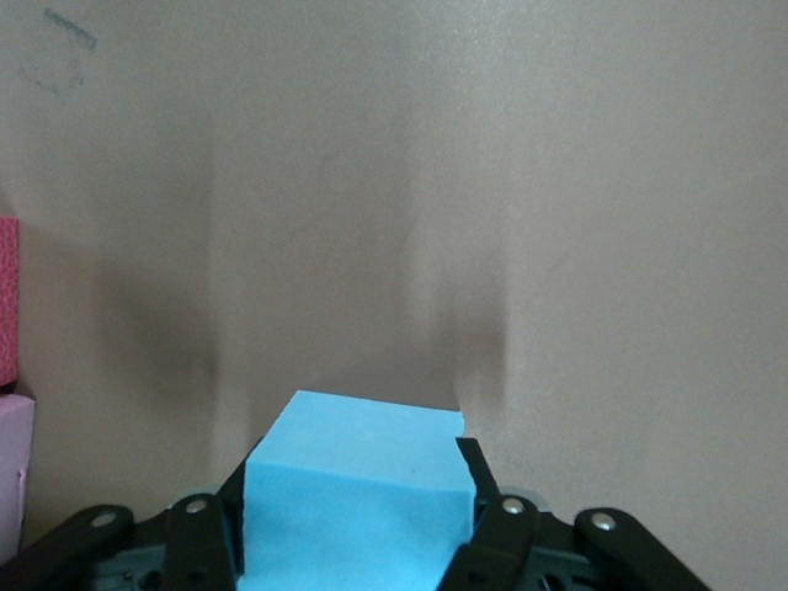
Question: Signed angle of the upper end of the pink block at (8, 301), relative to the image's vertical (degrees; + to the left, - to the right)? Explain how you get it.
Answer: Ends: upper (8, 217); lower (8, 384)
Result: 0

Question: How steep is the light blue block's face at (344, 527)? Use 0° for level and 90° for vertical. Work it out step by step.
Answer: Normal (right, down, forward): (-0.01, 0.05, -1.00)
Up: (0.00, 0.07, -1.00)
Result: 2 degrees.

